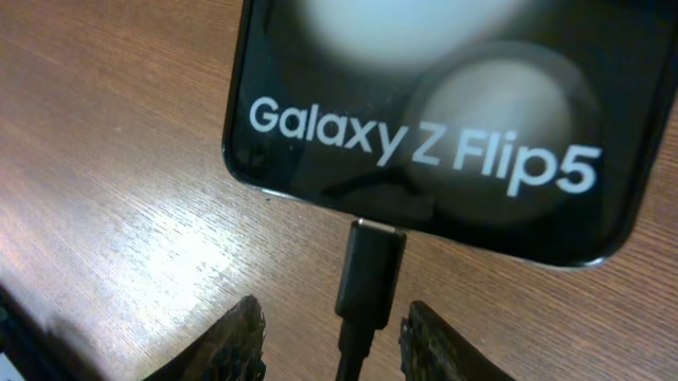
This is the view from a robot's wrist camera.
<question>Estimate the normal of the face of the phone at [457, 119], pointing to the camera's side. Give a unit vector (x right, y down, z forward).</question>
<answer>(-0.32, 0.04, -0.95)</answer>
